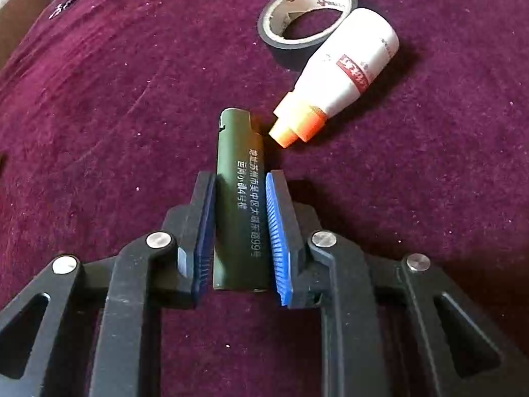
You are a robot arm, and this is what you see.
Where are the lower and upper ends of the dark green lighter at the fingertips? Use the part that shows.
(242, 292) and (240, 107)
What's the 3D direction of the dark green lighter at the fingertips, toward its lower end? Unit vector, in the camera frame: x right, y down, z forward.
(0.05, 0.89, -0.46)
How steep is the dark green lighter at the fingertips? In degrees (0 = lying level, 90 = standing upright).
6°.
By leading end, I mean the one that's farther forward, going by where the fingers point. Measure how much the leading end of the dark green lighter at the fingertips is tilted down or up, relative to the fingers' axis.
Up by 29°.
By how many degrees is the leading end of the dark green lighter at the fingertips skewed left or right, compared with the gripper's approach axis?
0°.
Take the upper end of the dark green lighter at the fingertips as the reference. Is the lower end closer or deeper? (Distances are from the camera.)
Closer.
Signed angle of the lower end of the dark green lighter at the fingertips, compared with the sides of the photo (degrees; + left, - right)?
-1
